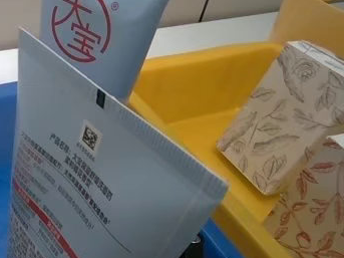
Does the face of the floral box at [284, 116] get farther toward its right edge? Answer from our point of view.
No

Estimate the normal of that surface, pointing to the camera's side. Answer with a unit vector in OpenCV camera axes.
(-0.72, 0.03, -0.69)

